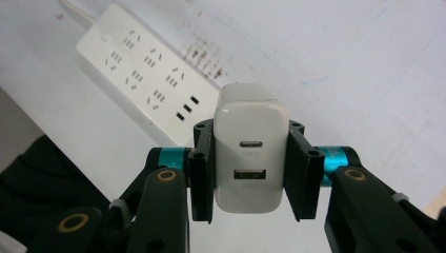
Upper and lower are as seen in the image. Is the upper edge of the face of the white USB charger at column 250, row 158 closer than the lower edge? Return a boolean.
True
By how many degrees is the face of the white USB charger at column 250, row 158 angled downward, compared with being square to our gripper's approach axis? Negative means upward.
-1
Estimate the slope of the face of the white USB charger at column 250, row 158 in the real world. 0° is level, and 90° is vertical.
22 deg
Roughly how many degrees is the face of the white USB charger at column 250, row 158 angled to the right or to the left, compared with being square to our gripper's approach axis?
1 deg left
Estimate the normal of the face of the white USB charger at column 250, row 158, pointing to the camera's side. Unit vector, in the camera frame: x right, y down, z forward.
x=-0.01, y=0.29, z=-0.96
